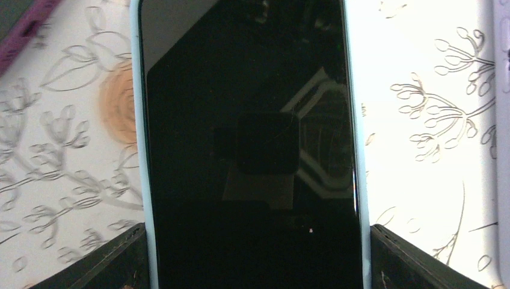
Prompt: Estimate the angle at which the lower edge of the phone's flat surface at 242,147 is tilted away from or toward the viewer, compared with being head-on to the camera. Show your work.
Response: Normal (right, down, forward): x=-0.01, y=-0.03, z=-1.00
Result: toward the viewer by 1 deg

